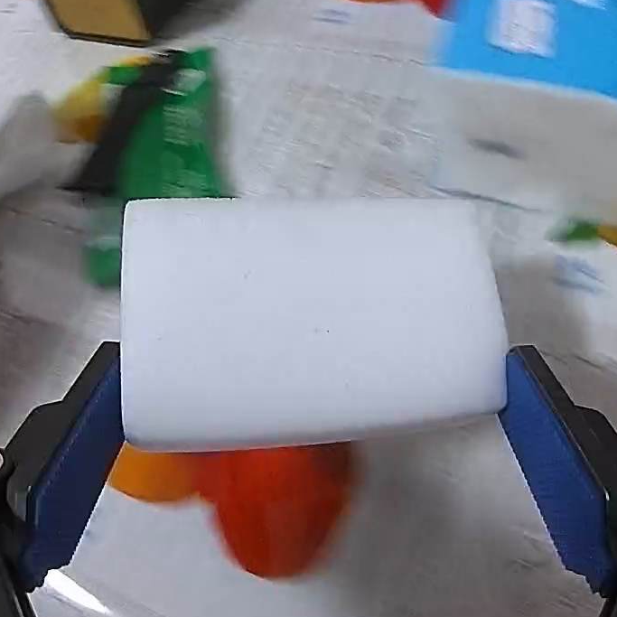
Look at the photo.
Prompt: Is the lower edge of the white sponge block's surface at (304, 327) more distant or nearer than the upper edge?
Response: Nearer.

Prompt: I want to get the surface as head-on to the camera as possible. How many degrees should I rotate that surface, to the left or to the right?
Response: Turn it 7° left.

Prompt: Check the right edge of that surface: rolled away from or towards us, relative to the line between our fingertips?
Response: Away.

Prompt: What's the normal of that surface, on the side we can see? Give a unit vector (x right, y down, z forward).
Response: x=0.13, y=-0.32, z=-0.94

